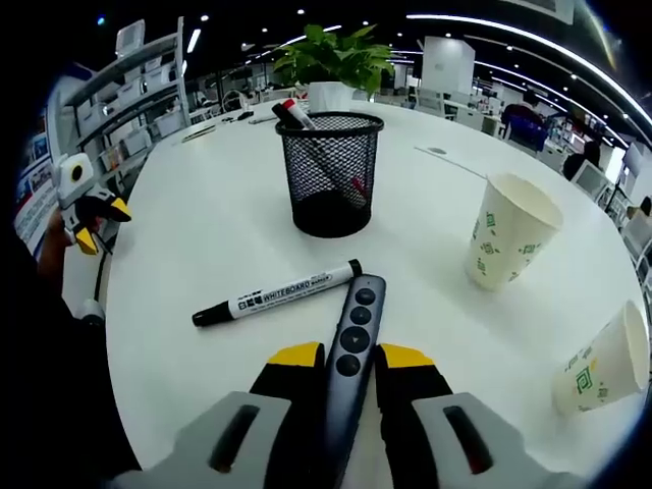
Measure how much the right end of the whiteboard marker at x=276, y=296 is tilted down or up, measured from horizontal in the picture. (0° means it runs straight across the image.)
17° up.

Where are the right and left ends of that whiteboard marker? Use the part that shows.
x=362, y=268 and x=192, y=320

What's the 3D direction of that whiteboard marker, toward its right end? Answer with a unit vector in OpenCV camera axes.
x=0.94, y=-0.26, z=0.23

